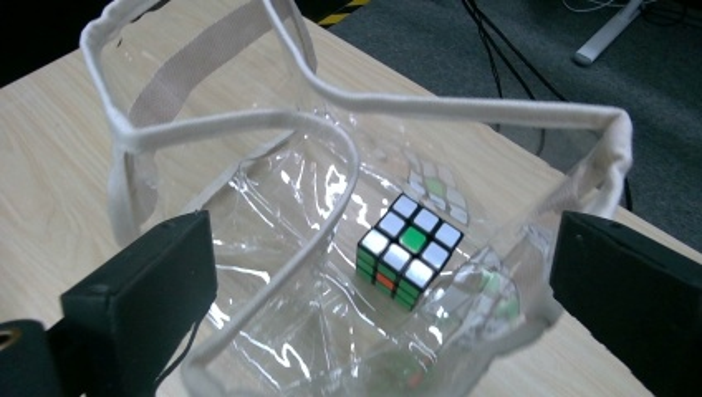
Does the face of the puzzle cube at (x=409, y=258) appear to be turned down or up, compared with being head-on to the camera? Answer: Up.
